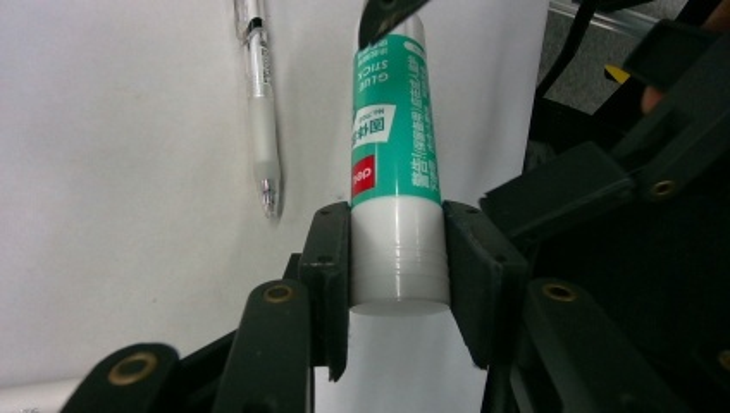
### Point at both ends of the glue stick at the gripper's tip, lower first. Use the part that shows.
(401,312) and (386,18)

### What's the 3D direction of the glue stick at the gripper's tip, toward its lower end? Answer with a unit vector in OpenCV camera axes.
(0.01, 0.91, -0.42)

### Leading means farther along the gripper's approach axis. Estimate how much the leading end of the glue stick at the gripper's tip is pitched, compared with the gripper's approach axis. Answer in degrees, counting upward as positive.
48

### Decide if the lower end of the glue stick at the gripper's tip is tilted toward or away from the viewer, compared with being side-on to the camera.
Toward.

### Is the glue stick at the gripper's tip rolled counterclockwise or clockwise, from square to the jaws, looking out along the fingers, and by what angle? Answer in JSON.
{"direction": "CCW", "degrees": 1}

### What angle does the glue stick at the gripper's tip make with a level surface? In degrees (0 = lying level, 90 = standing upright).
10°.

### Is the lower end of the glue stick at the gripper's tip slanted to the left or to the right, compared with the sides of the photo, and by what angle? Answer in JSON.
{"direction": "right", "degrees": 3}

